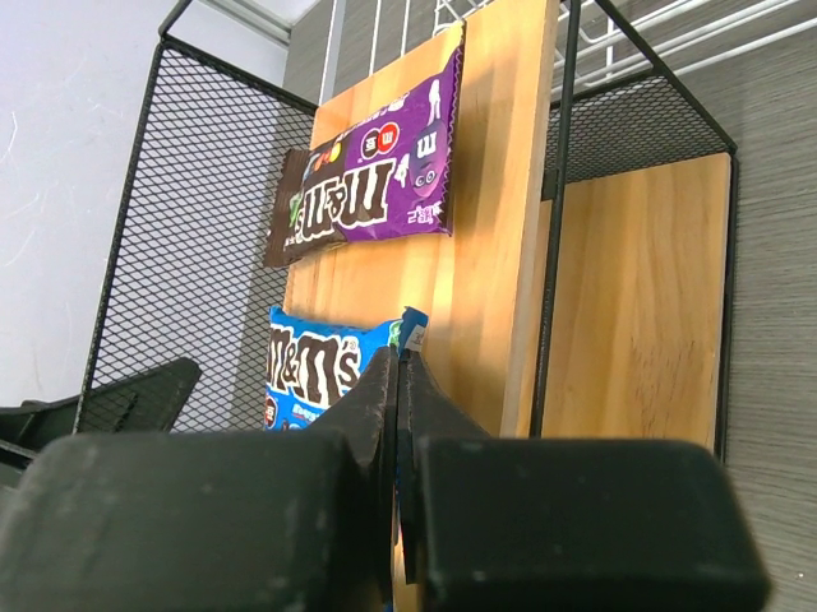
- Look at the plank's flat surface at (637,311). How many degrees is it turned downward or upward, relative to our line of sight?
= up by 11°
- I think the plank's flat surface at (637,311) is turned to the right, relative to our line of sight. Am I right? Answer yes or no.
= no
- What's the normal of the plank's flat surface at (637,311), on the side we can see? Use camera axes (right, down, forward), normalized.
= [-0.74, -0.18, -0.64]
